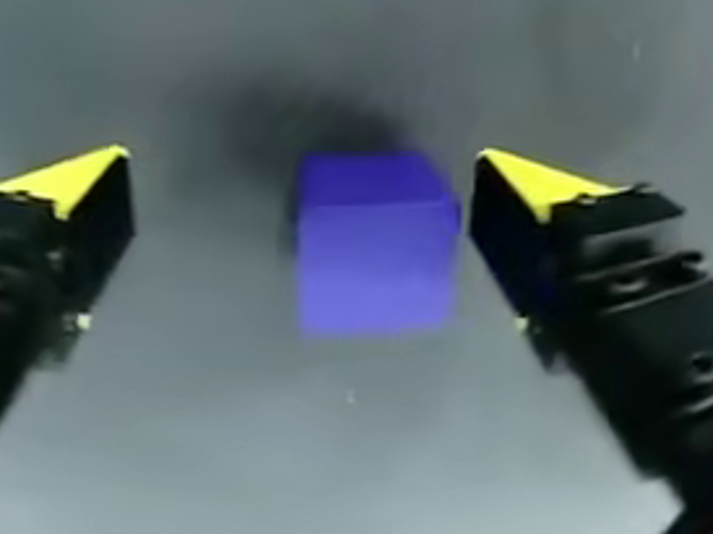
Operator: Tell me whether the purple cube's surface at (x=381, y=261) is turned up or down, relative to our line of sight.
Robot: Down.
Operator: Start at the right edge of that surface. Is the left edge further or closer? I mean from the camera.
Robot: Closer.
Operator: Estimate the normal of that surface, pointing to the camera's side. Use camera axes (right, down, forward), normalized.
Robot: [0.09, 0.51, -0.86]
